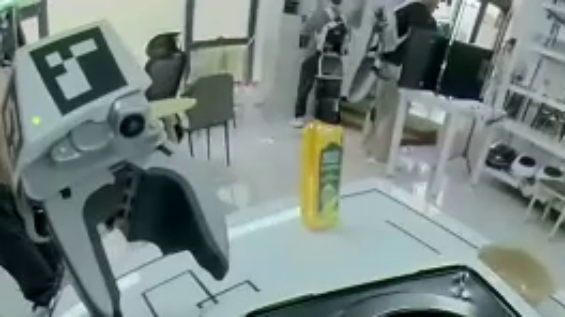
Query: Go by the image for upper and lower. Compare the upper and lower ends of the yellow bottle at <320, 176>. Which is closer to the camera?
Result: The upper end
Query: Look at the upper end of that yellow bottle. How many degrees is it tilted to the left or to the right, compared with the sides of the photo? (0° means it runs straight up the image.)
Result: 3° to the right
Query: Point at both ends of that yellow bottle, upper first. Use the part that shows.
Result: <324, 121> and <318, 230>
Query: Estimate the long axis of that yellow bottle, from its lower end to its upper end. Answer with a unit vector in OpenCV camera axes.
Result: (0.00, -0.96, -0.28)
